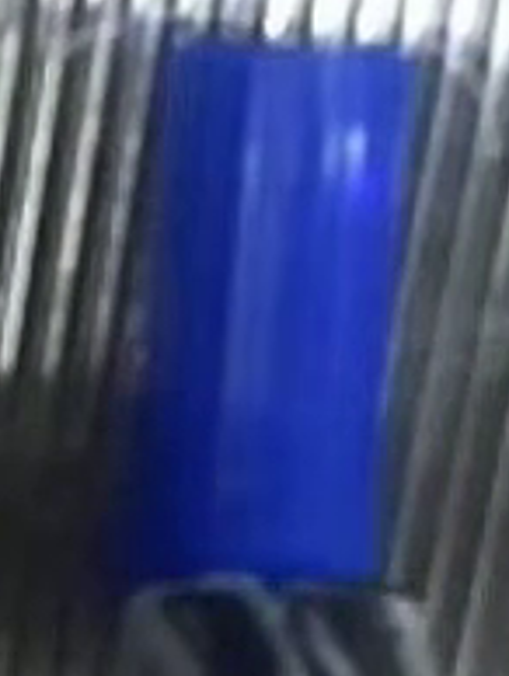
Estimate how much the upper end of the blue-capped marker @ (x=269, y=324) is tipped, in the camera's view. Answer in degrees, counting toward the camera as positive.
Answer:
1
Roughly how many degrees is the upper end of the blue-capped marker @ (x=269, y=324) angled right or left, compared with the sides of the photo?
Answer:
right by 5 degrees
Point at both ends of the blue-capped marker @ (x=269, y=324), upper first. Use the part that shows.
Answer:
(x=294, y=44) and (x=245, y=598)
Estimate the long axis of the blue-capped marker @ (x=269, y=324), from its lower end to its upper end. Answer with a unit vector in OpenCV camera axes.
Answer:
(0.08, -1.00, -0.03)
